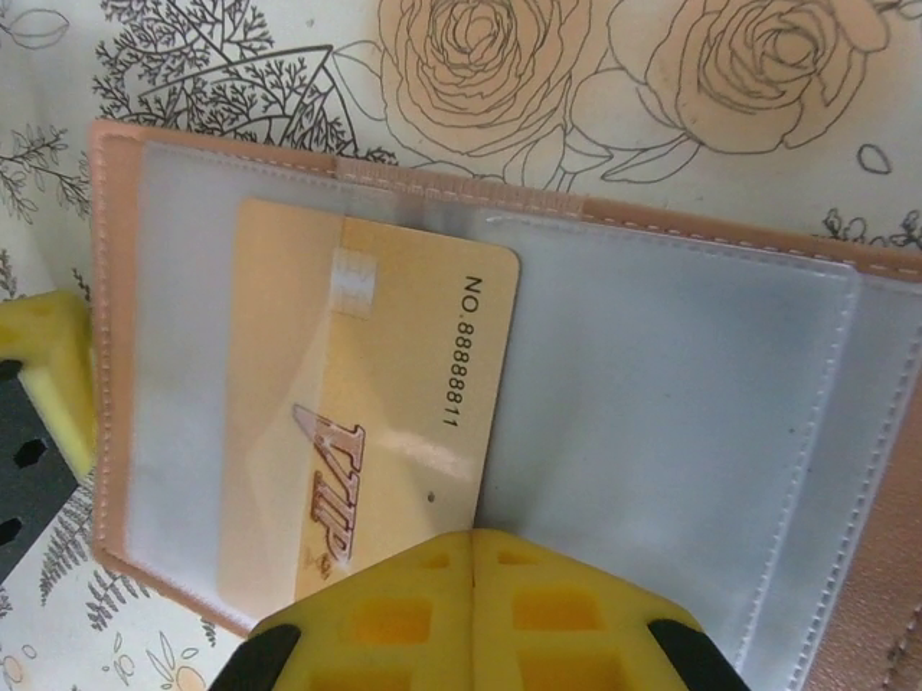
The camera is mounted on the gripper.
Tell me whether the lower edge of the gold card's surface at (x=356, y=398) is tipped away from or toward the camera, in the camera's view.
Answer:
Away from the camera.
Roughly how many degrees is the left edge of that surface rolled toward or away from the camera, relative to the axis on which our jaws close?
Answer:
23 deg away from the camera.
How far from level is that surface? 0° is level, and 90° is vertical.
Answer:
1 deg.
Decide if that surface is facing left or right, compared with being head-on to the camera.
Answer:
Left.
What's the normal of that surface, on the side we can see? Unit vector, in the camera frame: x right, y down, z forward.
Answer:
(-0.40, 0.15, -0.90)
